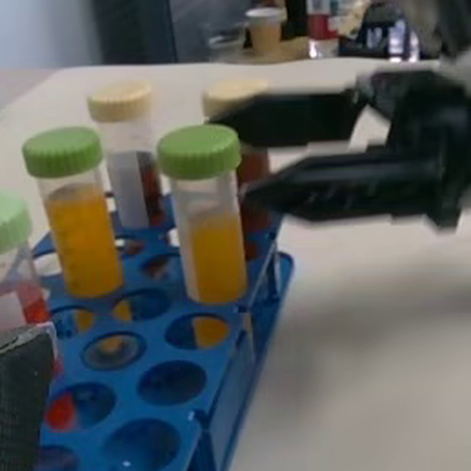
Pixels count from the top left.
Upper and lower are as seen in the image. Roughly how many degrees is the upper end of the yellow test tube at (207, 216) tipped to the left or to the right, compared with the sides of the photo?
9 degrees to the left

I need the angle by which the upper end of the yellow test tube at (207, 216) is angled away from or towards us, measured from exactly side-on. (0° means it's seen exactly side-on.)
30 degrees towards us

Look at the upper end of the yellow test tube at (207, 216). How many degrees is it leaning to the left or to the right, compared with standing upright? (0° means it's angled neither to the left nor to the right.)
1 degree to the left

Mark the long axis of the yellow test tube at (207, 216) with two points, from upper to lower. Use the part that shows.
(193, 126) and (220, 304)

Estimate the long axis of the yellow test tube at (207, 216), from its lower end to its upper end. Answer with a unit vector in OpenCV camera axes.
x=-0.11, y=-0.85, z=-0.52

